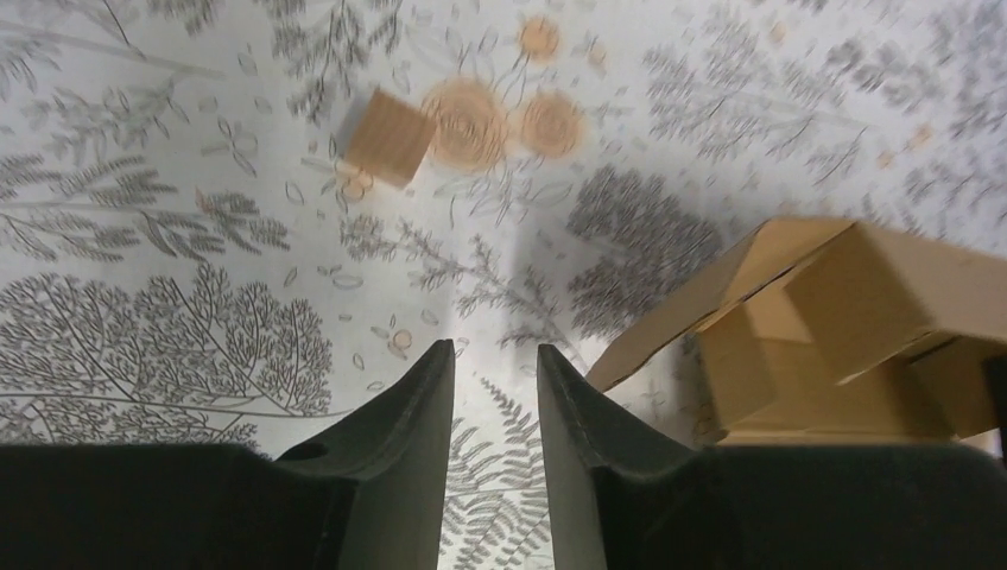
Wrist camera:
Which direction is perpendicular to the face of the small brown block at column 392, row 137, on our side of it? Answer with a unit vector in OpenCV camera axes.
(0.36, 0.02, -0.93)
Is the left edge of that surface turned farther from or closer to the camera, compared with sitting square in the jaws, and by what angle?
21 degrees closer to the camera
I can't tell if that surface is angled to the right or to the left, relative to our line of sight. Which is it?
To the right
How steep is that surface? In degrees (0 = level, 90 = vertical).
1 degree
